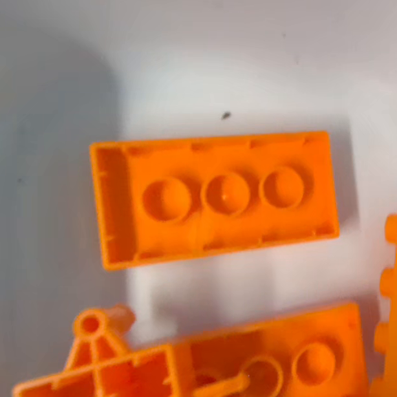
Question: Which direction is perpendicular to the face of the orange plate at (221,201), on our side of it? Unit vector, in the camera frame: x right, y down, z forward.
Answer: (-0.06, -0.04, -1.00)

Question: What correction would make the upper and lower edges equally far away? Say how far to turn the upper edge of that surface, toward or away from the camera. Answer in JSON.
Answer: {"turn": "toward", "degrees": 2}

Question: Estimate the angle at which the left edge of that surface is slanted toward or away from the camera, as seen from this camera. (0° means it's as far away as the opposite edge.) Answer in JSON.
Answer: {"direction": "away", "degrees": 1}

